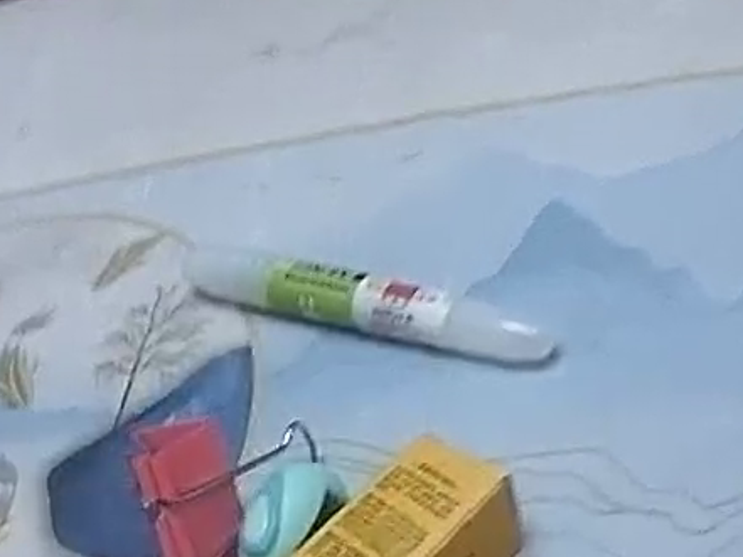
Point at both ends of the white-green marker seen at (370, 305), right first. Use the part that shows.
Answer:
(554, 348) and (186, 262)
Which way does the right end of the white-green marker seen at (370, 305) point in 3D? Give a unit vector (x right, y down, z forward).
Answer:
(0.84, 0.19, -0.50)
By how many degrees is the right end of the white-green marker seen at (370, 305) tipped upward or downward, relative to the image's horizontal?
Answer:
down by 13 deg
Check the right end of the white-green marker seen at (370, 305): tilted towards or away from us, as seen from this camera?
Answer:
towards
